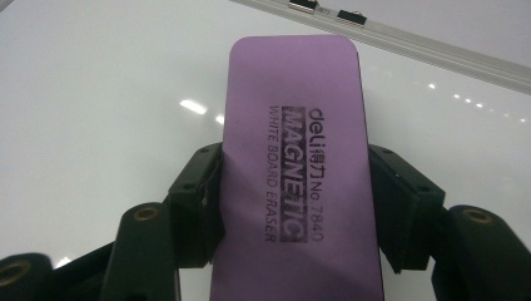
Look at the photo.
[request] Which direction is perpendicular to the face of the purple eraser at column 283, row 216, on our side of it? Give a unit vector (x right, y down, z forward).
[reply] (-0.09, -0.27, -0.96)
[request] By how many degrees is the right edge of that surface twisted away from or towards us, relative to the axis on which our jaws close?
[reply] Towards us by 6 deg
